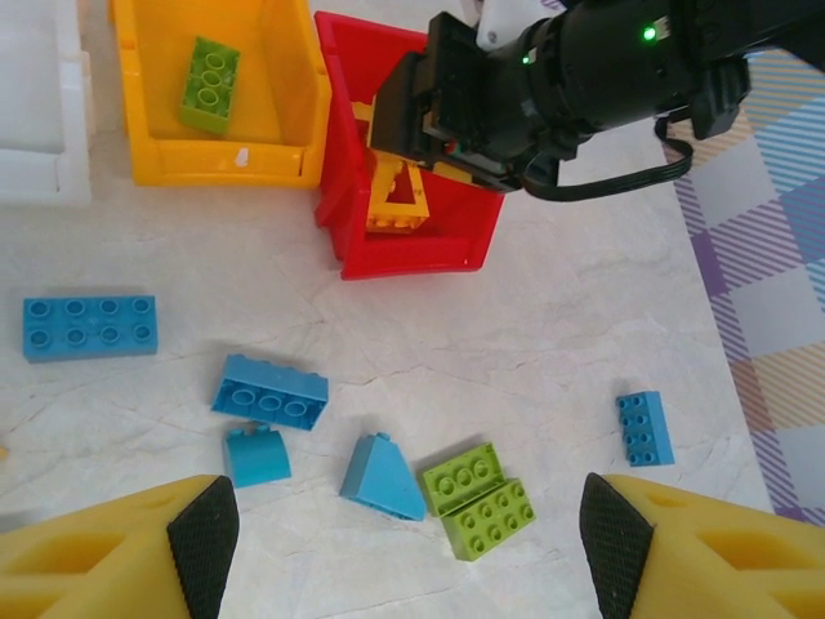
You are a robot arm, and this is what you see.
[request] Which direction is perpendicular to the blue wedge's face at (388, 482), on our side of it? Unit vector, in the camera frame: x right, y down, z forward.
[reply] x=0.45, y=-0.31, z=-0.84
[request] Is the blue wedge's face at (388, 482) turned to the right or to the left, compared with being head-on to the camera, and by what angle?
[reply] 24° right.
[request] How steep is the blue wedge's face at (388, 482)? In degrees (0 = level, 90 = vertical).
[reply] 1°.
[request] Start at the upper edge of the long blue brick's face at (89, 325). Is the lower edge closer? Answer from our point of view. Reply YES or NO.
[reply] YES
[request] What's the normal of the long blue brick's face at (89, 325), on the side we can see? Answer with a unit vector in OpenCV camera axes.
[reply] x=0.47, y=-0.29, z=-0.83
